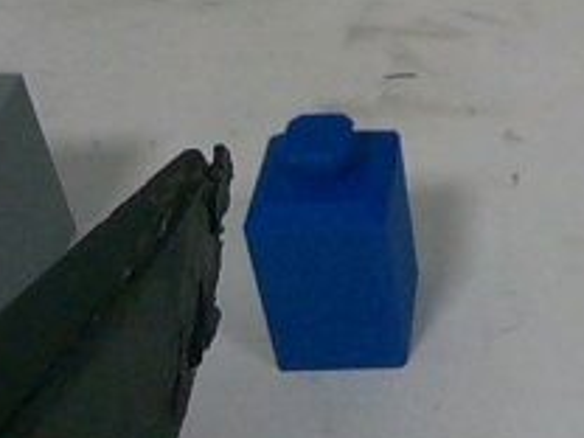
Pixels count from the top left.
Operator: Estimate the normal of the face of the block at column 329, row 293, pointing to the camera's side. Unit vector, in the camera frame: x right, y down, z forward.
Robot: x=-0.12, y=0.74, z=-0.66
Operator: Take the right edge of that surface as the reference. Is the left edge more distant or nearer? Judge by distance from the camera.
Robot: more distant
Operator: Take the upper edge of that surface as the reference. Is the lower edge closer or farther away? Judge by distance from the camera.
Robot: farther away
